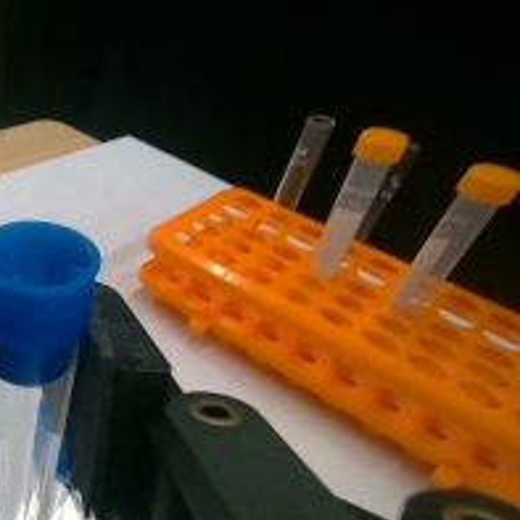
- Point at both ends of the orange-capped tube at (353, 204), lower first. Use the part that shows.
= (320, 273) and (389, 128)
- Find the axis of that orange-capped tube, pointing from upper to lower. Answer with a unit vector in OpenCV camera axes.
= [-0.29, 0.85, 0.45]
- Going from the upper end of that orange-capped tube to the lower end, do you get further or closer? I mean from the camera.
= Further
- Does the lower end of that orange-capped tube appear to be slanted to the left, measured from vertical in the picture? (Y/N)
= Y
